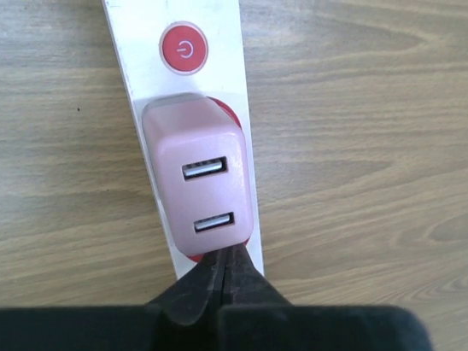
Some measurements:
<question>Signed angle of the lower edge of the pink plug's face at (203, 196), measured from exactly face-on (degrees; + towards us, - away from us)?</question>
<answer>-26</answer>
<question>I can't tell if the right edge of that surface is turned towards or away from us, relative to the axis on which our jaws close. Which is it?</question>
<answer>away</answer>
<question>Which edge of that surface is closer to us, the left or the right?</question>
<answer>left</answer>
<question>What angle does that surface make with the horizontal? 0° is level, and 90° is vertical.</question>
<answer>3°</answer>
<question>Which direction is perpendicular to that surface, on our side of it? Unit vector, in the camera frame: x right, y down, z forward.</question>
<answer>[0.26, 0.38, -0.89]</answer>
